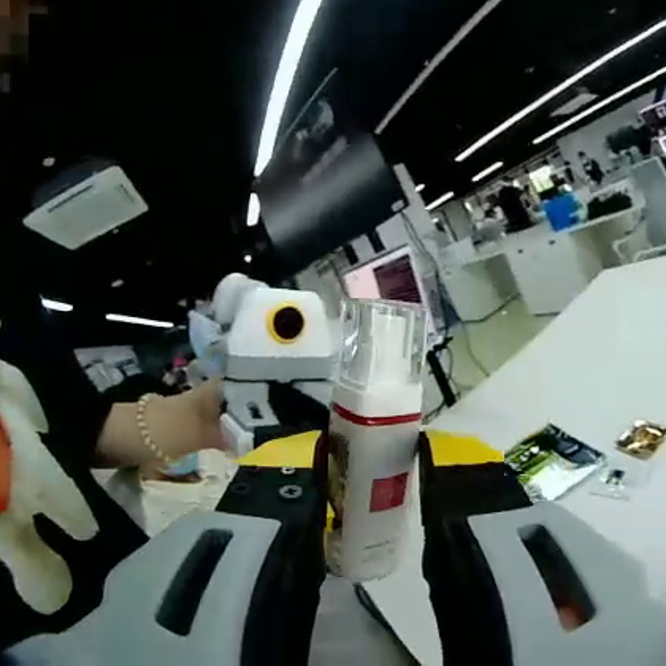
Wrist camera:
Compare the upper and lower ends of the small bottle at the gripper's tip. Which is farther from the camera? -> the lower end
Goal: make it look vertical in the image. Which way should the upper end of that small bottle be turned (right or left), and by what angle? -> turn it 5 degrees left
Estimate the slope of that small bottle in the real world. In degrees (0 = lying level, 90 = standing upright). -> 61 degrees
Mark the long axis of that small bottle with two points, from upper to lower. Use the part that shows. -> (387, 301) and (362, 580)
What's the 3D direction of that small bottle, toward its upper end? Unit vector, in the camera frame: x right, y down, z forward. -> [0.06, -0.98, -0.17]
